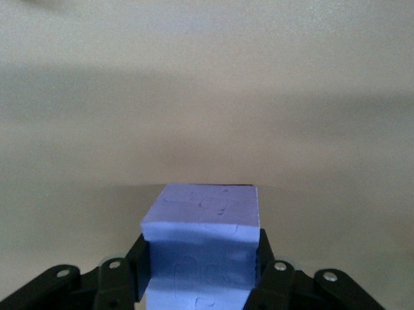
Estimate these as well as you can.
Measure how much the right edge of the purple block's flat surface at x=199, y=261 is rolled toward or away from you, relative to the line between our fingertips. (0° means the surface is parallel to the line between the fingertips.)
toward by 4°
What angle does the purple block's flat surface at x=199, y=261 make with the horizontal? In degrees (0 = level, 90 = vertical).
12°
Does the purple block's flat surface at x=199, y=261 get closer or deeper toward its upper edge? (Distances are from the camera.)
closer
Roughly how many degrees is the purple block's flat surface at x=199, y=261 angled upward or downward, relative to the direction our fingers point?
down by 6°
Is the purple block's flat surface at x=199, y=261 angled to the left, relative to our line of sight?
yes
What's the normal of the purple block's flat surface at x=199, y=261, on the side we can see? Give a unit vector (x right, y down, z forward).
(-0.12, 0.21, -0.97)
